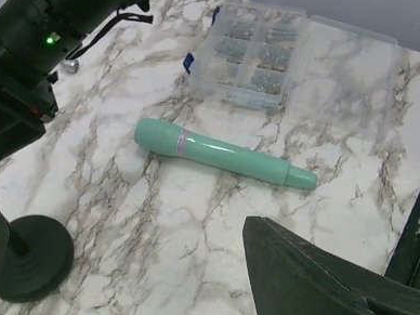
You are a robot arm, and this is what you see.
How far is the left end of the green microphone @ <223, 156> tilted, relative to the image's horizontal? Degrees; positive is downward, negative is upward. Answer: -17
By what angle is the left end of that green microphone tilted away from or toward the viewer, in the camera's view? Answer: away by 5°
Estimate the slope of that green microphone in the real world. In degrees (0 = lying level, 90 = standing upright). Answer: 4°
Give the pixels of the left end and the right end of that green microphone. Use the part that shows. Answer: <135, 129> and <317, 184>
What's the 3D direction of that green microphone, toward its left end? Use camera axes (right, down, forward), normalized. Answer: x=-0.95, y=-0.29, z=0.11
